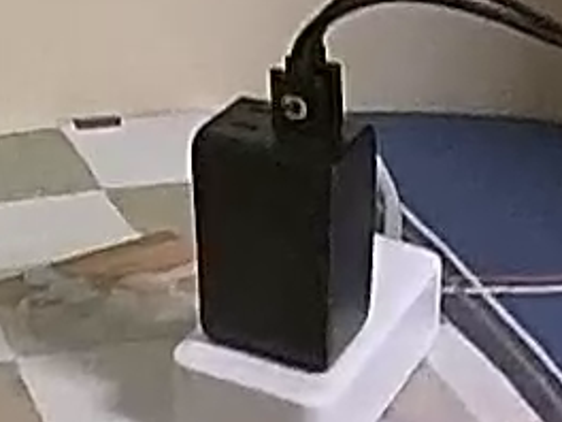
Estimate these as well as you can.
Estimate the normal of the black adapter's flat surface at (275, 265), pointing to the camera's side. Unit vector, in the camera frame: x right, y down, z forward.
x=-0.31, y=0.40, z=-0.86
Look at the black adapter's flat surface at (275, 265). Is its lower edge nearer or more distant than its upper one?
More distant
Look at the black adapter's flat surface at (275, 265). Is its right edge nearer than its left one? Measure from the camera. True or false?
True
